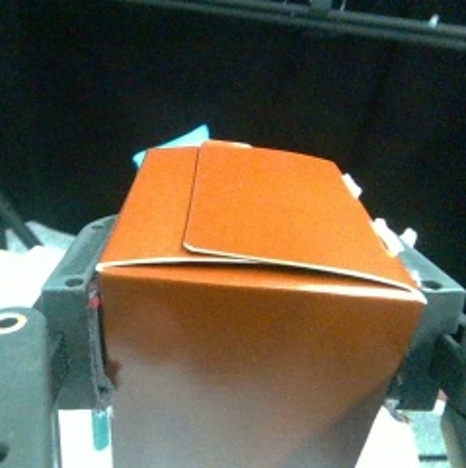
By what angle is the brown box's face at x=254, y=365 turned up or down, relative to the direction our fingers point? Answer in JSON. {"direction": "down", "degrees": 9}
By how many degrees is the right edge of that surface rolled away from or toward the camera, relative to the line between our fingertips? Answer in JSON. {"direction": "toward", "degrees": 2}
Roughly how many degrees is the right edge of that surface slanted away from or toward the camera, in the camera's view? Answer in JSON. {"direction": "away", "degrees": 6}
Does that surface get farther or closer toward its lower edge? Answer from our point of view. farther
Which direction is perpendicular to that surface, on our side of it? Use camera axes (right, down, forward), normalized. x=0.04, y=0.45, z=-0.89
